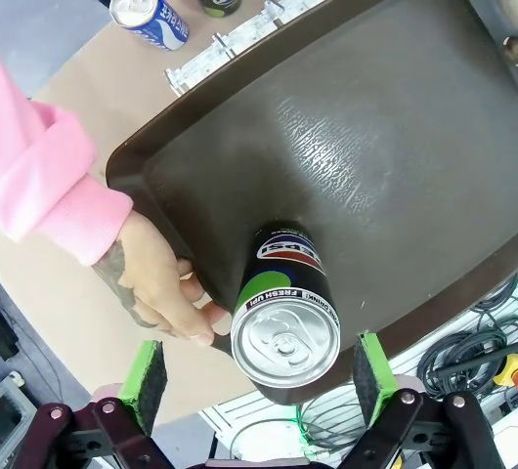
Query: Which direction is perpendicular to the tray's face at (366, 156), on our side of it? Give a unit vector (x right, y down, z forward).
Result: x=0.00, y=0.32, z=-0.95
